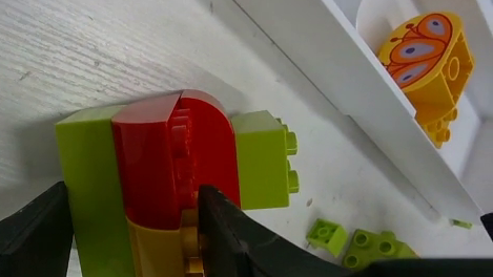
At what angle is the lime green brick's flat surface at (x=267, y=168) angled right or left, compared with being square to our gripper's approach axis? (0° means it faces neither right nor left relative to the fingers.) Left by 2 deg.
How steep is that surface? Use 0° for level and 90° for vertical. 35 deg.
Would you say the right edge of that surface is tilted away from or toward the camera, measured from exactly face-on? Away.
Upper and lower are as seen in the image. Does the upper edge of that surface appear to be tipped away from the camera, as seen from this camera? No.
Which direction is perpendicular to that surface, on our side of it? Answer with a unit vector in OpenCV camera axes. [0.17, 0.22, -0.96]
